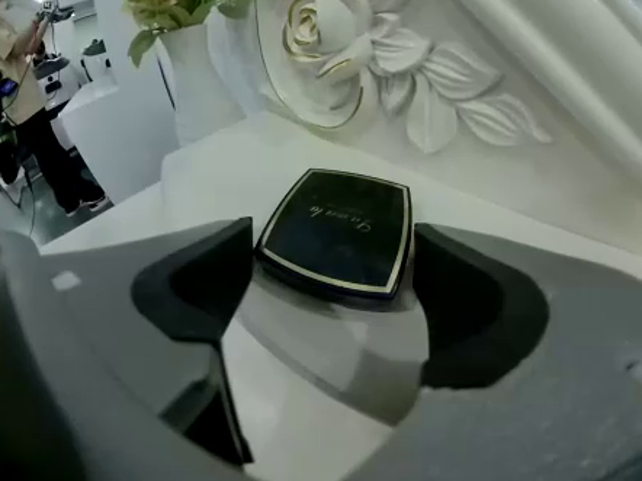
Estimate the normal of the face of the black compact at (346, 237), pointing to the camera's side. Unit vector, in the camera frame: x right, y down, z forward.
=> (-0.11, -0.51, -0.85)
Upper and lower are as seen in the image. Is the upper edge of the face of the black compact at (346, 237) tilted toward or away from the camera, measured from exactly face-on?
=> Away
